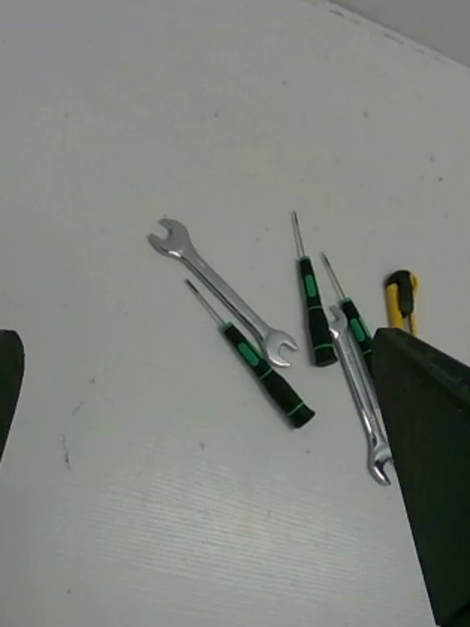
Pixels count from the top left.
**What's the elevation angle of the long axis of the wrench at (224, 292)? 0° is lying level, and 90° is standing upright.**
0 deg

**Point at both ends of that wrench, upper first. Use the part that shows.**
(156, 223) and (292, 362)

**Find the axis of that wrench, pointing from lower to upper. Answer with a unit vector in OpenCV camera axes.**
[-0.70, -0.72, -0.01]

